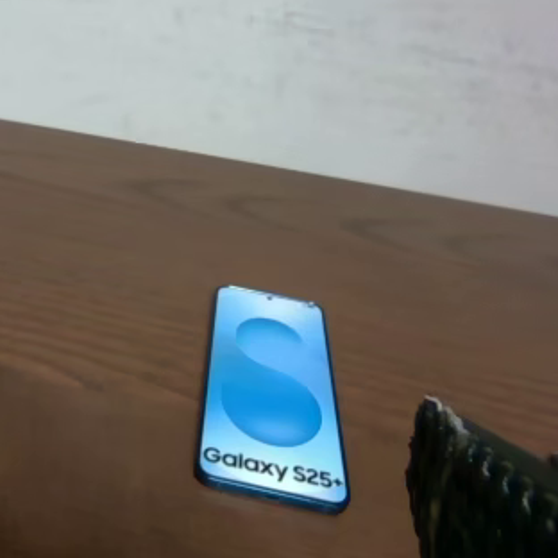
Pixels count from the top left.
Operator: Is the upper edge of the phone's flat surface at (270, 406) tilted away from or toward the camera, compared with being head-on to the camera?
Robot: away
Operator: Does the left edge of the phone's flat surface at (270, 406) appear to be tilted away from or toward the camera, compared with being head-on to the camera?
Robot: toward
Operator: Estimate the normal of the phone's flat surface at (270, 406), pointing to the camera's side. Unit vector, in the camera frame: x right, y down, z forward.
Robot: x=0.26, y=-0.80, z=-0.55
